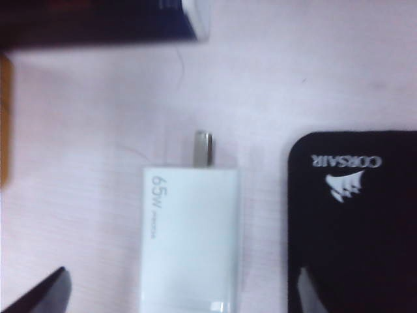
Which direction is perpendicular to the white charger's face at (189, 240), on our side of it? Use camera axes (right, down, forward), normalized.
x=-0.14, y=0.03, z=-0.99

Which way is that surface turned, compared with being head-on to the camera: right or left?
left

